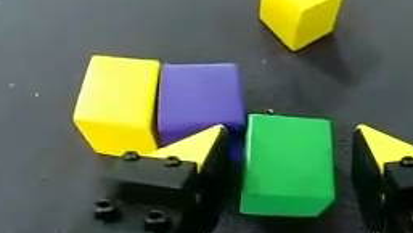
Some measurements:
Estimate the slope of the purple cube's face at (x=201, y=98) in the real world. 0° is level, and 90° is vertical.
1°
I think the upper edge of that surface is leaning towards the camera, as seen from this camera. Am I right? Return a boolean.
False
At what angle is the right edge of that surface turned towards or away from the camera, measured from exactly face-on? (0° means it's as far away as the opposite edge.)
Towards by 3°
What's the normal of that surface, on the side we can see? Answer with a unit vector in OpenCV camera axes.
x=-0.04, y=-0.49, z=-0.87
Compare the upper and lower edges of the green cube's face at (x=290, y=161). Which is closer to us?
Lower
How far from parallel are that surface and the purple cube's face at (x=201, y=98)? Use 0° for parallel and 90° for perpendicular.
1°
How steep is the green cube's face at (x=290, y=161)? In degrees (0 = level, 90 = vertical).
1°
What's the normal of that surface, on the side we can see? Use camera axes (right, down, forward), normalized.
x=-0.06, y=-0.48, z=-0.87
